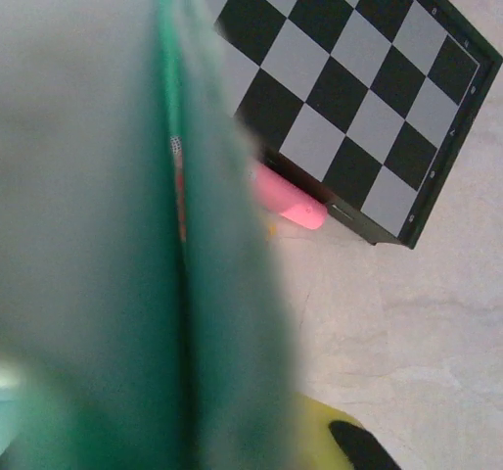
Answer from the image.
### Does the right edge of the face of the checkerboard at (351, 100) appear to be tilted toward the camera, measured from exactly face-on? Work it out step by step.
Normal (right, down, forward): (0.46, 0.05, -0.89)
Result: Nope.

